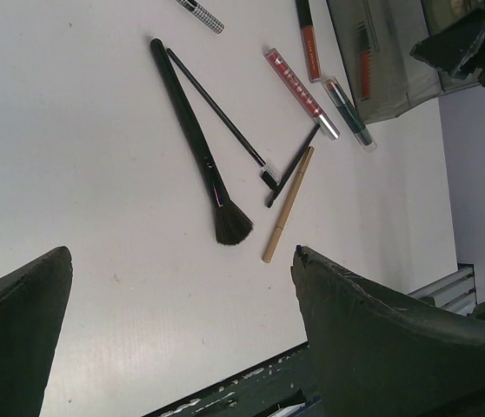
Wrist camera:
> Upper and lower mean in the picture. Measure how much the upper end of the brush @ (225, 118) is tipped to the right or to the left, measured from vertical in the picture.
40 degrees left.
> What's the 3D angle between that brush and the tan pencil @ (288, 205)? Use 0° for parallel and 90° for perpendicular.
85 degrees.
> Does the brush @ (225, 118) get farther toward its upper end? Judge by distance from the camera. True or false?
False.
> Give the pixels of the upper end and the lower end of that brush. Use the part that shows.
(167, 49) and (280, 185)
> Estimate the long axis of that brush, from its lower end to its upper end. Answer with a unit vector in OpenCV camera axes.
[-0.58, -0.64, -0.51]
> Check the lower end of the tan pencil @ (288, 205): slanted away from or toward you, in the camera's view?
Toward.
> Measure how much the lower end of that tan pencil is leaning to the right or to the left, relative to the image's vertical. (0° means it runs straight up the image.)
21 degrees left.
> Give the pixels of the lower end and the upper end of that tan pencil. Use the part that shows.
(265, 262) and (310, 146)
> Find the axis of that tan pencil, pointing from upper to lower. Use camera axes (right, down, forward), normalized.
[-0.36, 0.82, -0.44]
